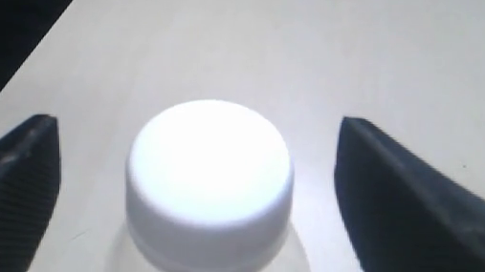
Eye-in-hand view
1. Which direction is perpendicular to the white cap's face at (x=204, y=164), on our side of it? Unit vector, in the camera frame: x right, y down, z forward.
(0.08, -0.72, -0.69)
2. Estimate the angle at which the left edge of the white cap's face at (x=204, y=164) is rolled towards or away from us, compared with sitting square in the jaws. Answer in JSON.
{"direction": "none", "degrees": 0}
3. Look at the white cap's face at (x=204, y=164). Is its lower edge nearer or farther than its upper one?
nearer
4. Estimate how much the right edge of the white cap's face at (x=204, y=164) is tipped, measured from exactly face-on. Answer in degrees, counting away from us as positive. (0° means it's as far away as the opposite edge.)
2
